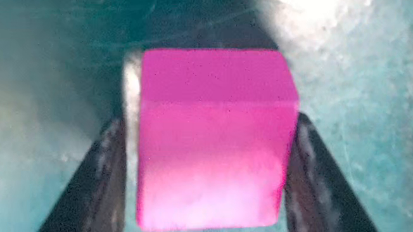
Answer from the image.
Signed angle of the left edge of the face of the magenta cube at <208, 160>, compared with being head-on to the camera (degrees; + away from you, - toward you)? -6
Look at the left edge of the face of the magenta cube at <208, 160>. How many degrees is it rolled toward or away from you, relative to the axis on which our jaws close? Toward me by 3°.
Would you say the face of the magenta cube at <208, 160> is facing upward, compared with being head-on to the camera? Nope.
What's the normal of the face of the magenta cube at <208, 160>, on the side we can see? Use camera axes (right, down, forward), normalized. [0.06, 0.73, -0.68]
